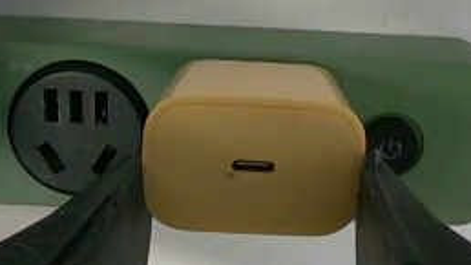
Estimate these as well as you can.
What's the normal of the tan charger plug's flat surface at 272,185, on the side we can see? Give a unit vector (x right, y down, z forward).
[-0.06, 0.34, -0.94]
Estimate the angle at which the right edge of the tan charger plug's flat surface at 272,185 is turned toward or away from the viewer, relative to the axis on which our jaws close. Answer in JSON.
{"direction": "none", "degrees": 0}
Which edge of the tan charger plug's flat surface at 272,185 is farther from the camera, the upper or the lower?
Lower
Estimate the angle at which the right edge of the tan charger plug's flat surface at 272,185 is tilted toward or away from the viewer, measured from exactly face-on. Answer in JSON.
{"direction": "toward", "degrees": 1}
